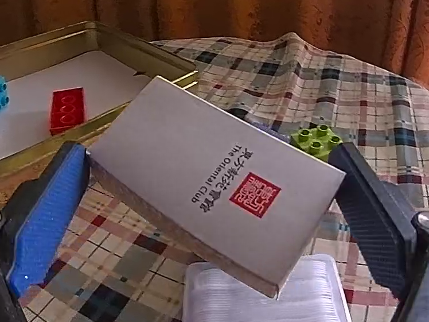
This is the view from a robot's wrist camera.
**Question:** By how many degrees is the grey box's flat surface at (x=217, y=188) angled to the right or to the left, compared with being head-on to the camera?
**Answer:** 6° left

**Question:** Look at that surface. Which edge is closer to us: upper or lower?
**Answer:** Lower

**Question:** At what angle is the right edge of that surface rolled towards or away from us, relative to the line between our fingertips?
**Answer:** 7° towards

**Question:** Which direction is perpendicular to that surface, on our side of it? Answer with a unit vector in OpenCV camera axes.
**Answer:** (-0.10, -0.43, -0.90)

